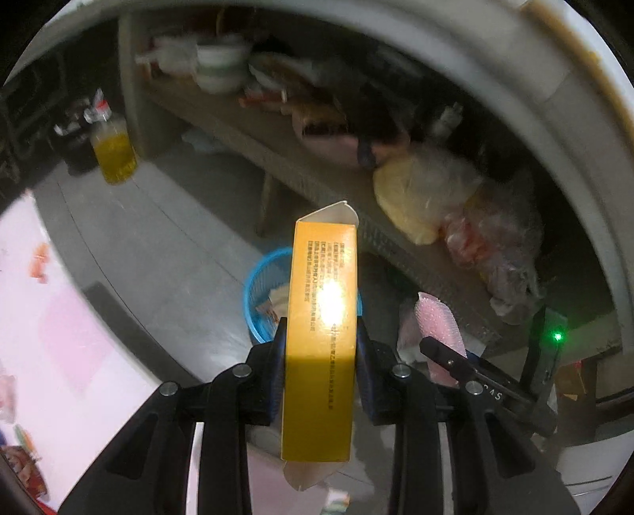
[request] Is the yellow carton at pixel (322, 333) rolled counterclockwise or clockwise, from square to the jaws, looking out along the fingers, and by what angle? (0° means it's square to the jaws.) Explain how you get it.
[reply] Ends: upper (330, 200); lower (312, 463)
Axis, lower to upper (right, down, forward): (0.07, -0.94, 0.33)
Fingers: (-0.01, -0.23, 0.97)
Result: Clockwise by 5°
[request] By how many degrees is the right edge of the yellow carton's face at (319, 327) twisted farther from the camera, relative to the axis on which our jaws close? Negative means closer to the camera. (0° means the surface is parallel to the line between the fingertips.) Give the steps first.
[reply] Normal (right, down, forward): (0.05, -0.33, -0.94)
Line between the fingertips: (1.00, 0.01, 0.01)
Result: 2
